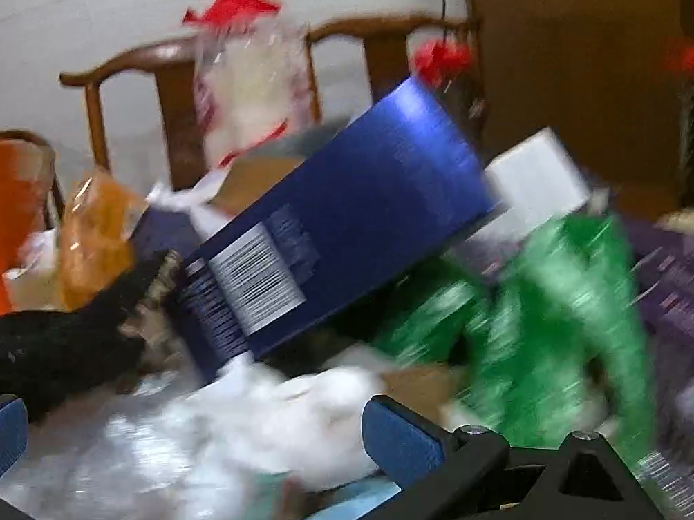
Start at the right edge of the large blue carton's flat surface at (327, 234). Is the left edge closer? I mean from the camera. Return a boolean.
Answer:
False
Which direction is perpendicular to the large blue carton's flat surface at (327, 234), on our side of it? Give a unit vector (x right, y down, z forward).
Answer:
(-0.40, 0.03, -0.91)
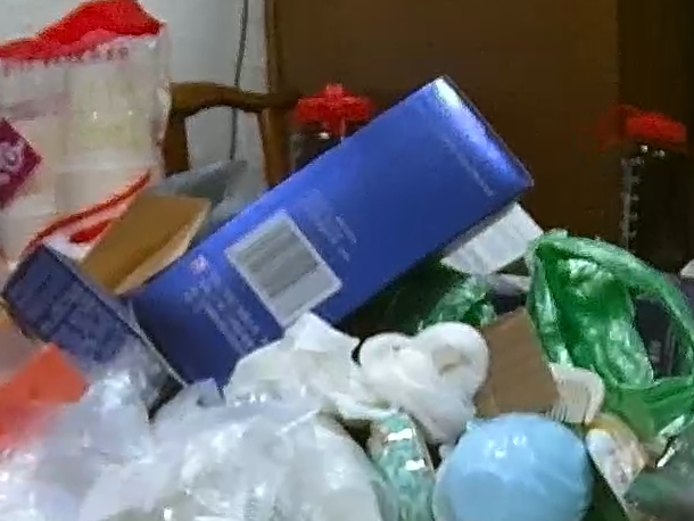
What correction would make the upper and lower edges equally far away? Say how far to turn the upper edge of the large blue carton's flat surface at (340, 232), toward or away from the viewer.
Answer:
Turn it toward the viewer by 14°.
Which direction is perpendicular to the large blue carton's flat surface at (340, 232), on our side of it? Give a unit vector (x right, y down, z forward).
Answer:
(-0.01, -0.22, -0.98)
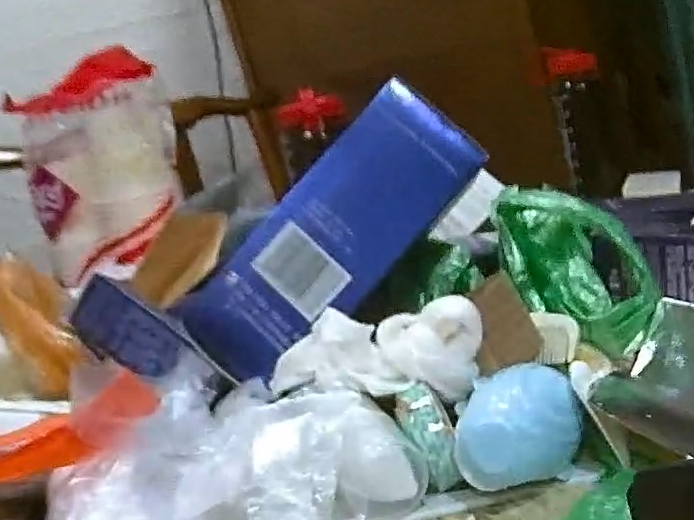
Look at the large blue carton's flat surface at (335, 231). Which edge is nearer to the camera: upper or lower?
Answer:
Lower.
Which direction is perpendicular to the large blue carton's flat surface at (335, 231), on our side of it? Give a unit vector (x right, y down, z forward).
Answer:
(-0.04, -0.16, -0.99)
